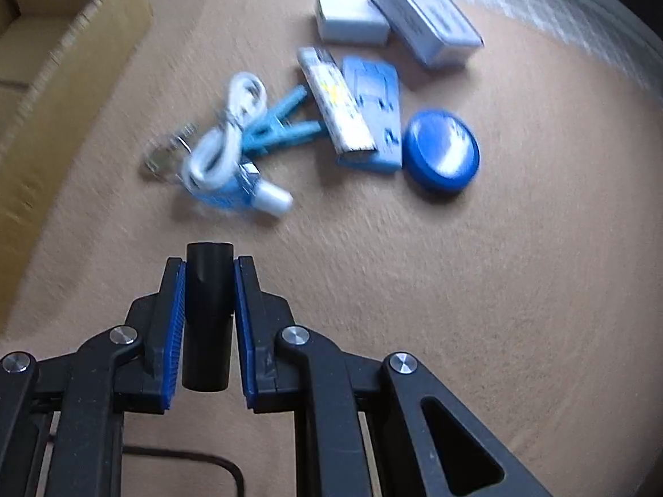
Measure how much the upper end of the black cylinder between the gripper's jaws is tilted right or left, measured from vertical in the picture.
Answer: right by 2 degrees
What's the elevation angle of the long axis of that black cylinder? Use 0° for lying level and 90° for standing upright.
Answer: 9 degrees
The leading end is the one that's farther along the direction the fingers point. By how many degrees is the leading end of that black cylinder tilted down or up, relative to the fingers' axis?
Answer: up by 60 degrees
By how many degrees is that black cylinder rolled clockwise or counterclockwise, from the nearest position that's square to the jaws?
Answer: clockwise by 2 degrees
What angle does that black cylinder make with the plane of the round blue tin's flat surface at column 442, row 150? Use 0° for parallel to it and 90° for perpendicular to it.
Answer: 9 degrees
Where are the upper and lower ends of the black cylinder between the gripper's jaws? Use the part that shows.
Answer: column 211, row 242 and column 205, row 392
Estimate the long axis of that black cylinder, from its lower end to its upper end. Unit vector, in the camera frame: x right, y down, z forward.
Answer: [-0.02, -1.00, 0.06]
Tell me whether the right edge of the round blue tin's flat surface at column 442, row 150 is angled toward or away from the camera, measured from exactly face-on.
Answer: away
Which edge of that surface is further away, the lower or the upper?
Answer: upper
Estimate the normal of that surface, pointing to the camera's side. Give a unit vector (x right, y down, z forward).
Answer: [0.18, -0.22, -0.96]
